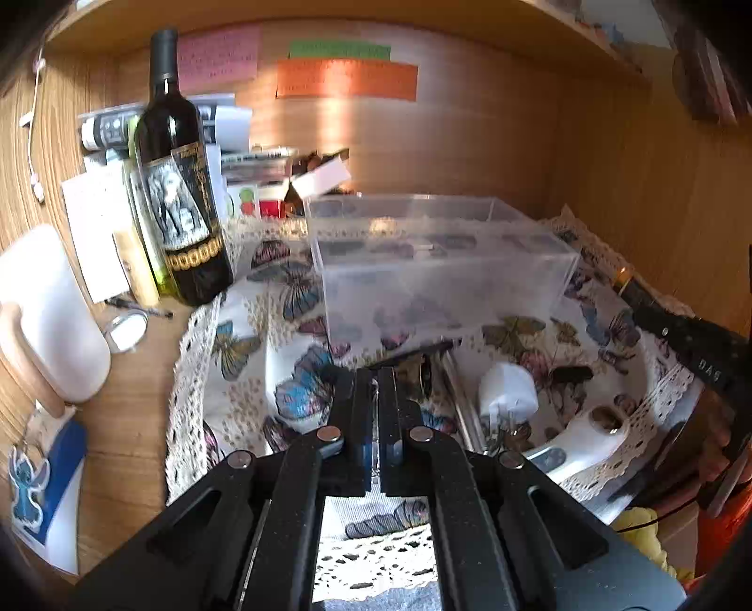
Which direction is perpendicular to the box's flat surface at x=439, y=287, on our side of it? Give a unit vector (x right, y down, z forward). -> (0.26, 0.68, -0.68)
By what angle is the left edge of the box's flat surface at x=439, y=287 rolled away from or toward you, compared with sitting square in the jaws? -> toward by 15 degrees
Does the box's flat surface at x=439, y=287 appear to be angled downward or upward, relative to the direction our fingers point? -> down
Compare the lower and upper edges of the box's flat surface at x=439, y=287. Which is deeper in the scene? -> lower
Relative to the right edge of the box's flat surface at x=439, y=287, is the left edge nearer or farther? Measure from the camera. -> nearer
